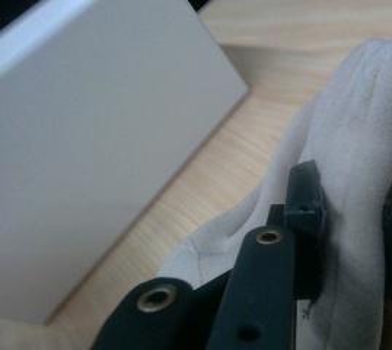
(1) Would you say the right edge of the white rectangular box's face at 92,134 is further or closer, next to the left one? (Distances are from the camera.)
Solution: Further
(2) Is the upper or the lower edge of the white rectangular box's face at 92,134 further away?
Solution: Lower
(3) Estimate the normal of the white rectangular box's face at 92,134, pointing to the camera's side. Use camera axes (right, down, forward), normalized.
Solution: x=0.47, y=0.31, z=-0.83
